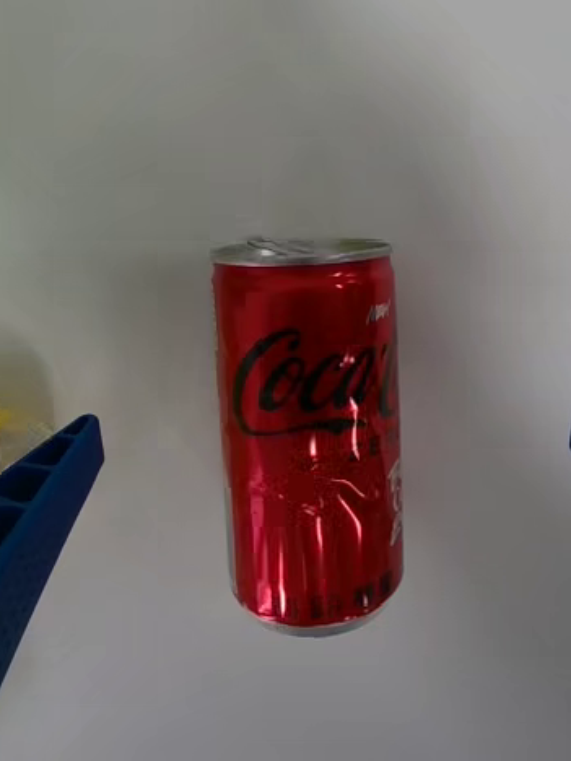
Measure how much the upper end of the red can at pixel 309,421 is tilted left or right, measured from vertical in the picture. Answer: 1 degree left
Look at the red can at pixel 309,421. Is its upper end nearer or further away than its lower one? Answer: Nearer
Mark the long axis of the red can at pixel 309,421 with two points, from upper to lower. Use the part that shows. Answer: 306,238 and 314,634
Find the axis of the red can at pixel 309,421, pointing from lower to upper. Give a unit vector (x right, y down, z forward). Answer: x=-0.03, y=-0.96, z=-0.27
